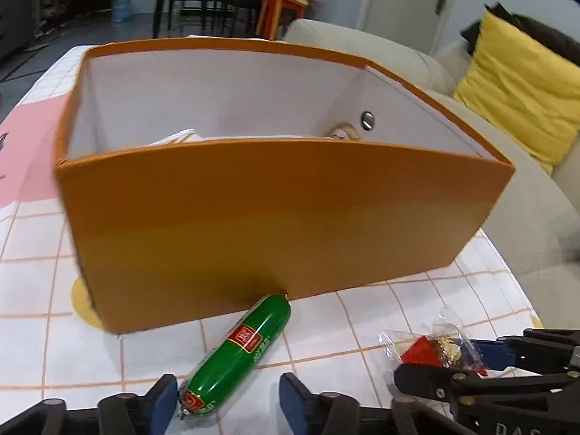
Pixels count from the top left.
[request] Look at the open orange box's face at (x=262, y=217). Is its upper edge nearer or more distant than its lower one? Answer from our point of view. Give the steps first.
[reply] Normal (right, down, forward): [0.40, 0.65, -0.65]
Result: Nearer.
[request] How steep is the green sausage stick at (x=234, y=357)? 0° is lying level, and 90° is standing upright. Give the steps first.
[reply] Ends: upper (x=285, y=296); lower (x=181, y=417)
Axis, lower to upper (right, down, forward): [0.45, -0.40, 0.80]
Up: [0.23, -0.75, -0.62]
Result: 5°.
